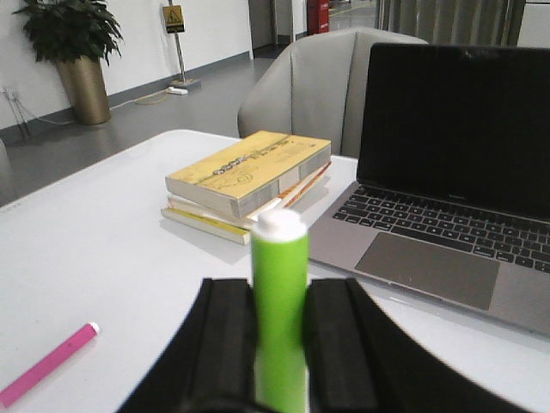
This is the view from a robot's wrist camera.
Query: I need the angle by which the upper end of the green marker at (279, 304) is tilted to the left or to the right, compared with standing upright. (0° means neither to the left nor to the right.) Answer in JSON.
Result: {"direction": "right", "degrees": 3}
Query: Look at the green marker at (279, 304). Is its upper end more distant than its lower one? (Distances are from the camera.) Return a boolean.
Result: false
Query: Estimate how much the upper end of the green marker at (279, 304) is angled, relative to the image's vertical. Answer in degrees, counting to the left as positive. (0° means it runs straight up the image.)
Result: 2
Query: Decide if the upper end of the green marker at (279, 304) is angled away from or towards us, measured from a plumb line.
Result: away
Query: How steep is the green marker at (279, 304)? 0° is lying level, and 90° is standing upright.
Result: 78 degrees
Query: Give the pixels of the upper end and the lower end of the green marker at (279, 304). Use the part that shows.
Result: (276, 209) and (282, 412)
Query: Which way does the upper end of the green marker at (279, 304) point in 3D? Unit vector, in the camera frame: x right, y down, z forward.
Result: (-0.03, -0.95, -0.32)
